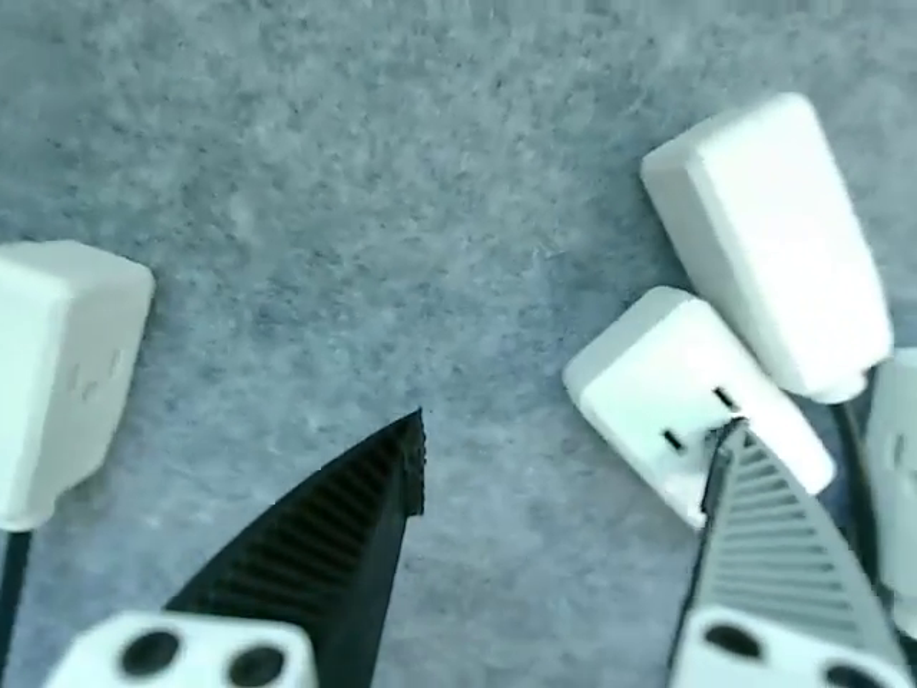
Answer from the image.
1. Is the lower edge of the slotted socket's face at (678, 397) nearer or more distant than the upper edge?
More distant
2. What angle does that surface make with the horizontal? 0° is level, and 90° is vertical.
2 degrees
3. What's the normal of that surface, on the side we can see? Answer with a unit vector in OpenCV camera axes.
[-0.03, 0.24, -0.97]
